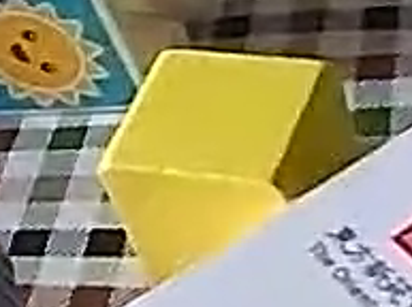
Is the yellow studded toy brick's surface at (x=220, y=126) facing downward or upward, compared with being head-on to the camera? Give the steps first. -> Normal (right, down, forward): [-0.27, -0.65, -0.71]
Result: Up
